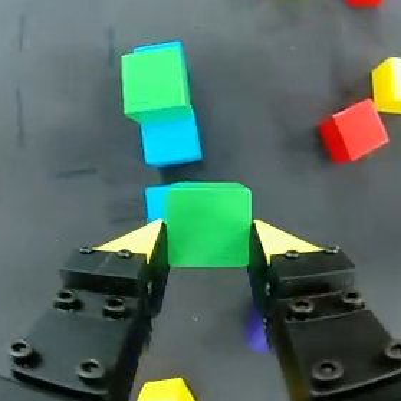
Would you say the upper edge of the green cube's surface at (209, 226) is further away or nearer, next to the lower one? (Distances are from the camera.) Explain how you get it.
Normal (right, down, forward): x=0.00, y=0.16, z=-0.99
Result: nearer
